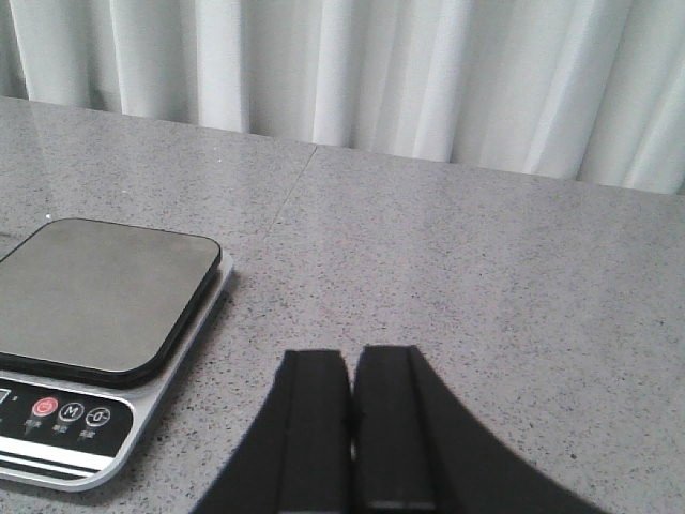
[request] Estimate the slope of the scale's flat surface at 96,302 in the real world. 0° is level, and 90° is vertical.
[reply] 1°
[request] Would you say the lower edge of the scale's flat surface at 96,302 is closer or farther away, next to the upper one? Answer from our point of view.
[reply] Closer
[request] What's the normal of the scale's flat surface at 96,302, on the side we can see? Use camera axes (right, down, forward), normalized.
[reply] x=0.09, y=-0.82, z=-0.57
